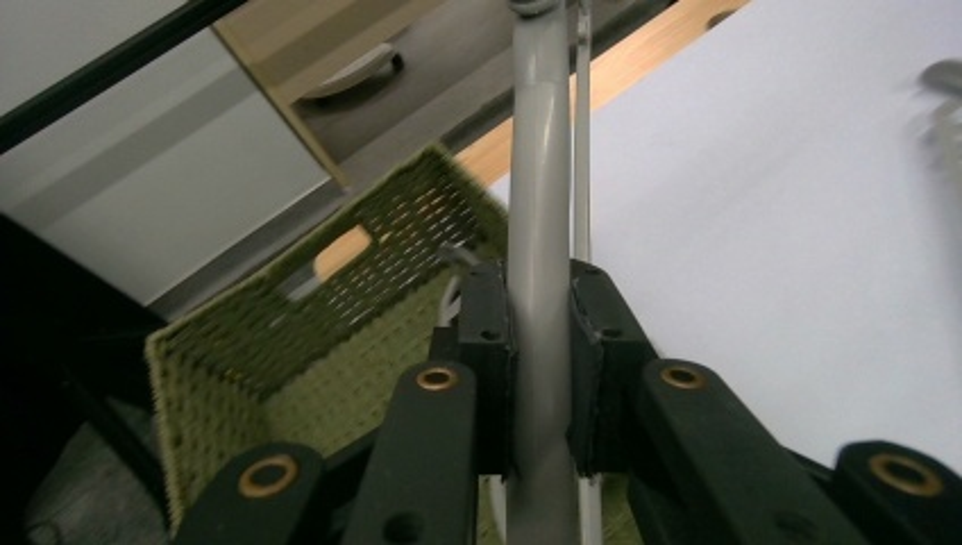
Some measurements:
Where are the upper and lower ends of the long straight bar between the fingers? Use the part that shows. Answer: (539, 4) and (542, 543)
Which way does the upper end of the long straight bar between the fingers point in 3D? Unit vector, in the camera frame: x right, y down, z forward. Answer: (0.03, -0.95, 0.30)
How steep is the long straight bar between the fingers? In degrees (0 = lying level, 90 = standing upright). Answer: 16 deg
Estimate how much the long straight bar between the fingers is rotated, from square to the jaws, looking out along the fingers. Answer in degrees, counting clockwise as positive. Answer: 2
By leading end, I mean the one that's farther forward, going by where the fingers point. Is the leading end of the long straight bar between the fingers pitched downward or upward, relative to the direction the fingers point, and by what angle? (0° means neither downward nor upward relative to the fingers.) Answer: Upward by 55 deg
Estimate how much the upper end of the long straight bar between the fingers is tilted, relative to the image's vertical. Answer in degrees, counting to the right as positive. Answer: 0
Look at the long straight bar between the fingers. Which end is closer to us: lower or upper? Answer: The lower end
